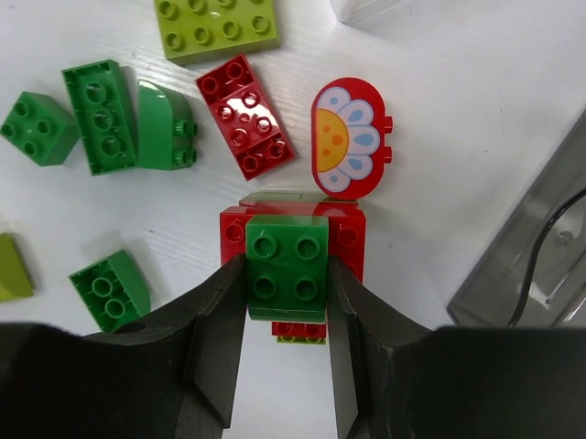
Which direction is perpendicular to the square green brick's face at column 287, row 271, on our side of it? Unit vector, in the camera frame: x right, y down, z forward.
[-0.09, 0.12, -0.99]

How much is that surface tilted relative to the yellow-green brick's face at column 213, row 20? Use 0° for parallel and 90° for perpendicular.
3°

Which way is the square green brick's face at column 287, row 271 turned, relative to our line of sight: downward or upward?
down

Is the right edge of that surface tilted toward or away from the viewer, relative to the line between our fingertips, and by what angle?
3° toward

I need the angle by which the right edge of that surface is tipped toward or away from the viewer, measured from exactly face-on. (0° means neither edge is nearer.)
6° toward

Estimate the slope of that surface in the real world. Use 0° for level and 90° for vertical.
5°

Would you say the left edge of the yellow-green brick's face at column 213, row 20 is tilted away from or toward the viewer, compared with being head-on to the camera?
away

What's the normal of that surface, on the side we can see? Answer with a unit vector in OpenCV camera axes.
[-0.08, 0.18, -0.98]

